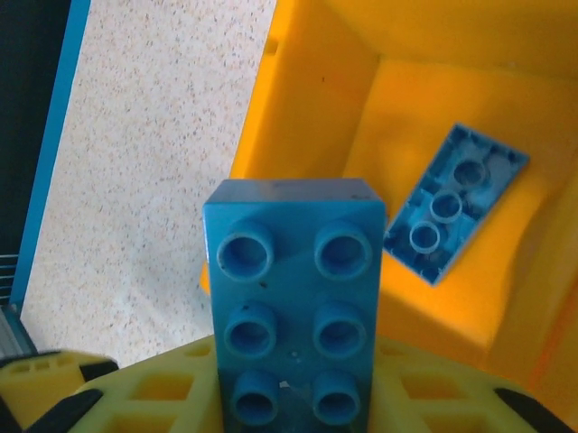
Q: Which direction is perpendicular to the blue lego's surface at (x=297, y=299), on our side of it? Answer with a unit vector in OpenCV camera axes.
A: (-0.02, 0.25, -0.97)
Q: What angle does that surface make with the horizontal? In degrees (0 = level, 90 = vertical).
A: 38°.
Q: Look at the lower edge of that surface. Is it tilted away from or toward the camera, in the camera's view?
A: Away from the camera.
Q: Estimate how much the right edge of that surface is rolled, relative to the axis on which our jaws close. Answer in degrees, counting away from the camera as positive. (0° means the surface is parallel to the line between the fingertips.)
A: -1
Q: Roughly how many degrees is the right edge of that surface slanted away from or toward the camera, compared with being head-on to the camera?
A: 0°.
